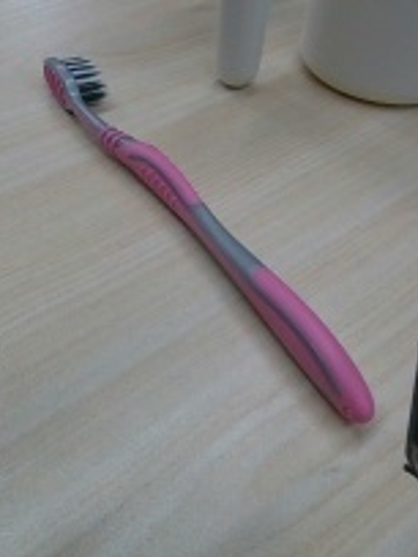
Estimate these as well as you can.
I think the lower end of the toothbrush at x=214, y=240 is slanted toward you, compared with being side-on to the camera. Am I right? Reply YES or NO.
YES
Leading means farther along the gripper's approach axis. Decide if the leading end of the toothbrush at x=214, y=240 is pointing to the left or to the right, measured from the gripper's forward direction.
left
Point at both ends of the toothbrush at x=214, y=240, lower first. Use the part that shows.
x=380, y=413 and x=42, y=63
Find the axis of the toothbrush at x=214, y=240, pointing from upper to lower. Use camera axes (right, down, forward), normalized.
[0.57, 0.63, -0.54]
